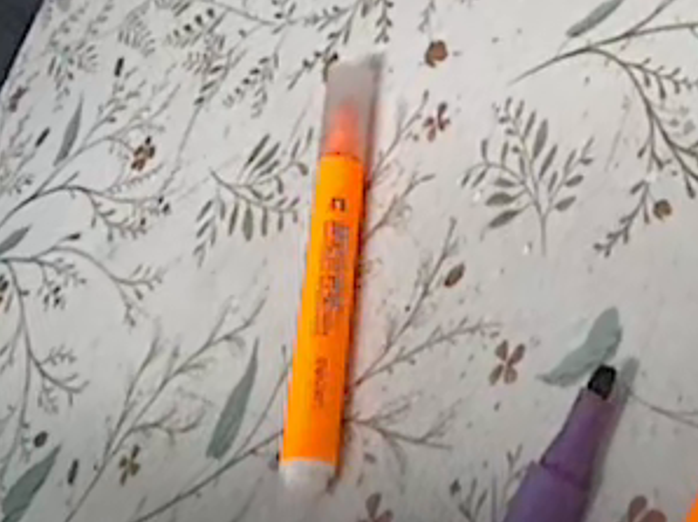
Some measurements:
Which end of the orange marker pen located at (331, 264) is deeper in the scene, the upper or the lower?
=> The upper end.
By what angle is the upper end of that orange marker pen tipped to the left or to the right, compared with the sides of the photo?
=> To the right by 6°.
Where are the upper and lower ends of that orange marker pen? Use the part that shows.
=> (354, 58) and (306, 483)
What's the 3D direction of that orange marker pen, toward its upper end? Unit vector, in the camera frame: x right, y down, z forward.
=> [0.08, -0.85, 0.52]
